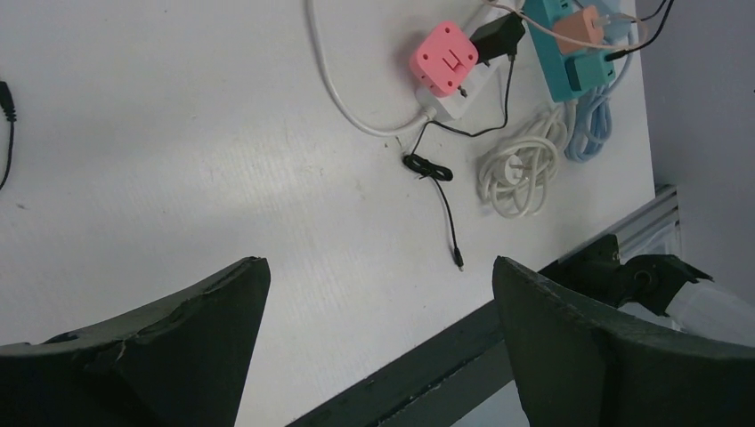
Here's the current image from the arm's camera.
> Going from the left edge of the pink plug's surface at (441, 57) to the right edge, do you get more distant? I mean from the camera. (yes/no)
Yes.
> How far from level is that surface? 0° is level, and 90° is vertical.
8 deg.
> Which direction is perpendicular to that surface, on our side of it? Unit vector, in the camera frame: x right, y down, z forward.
(0.36, -0.02, -0.93)
